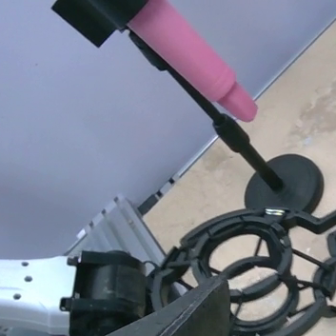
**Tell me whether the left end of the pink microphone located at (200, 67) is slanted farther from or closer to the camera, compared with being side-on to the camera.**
closer

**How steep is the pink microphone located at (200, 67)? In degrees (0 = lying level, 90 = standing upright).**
78°

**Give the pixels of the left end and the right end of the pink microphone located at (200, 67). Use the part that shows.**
(138, 10) and (254, 117)

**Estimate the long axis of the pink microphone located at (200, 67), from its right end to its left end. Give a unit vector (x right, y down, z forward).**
(-0.77, -0.52, -0.37)

